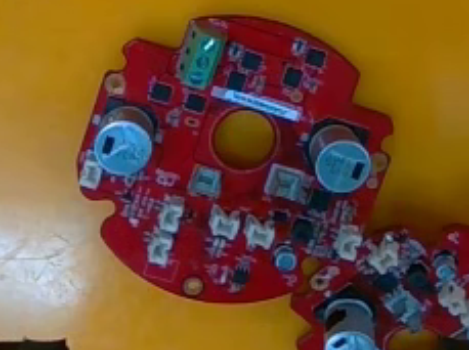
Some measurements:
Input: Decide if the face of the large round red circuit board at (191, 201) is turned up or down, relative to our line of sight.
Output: Down.
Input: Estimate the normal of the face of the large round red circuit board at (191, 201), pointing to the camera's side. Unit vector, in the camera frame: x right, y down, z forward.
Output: x=0.04, y=0.35, z=-0.93
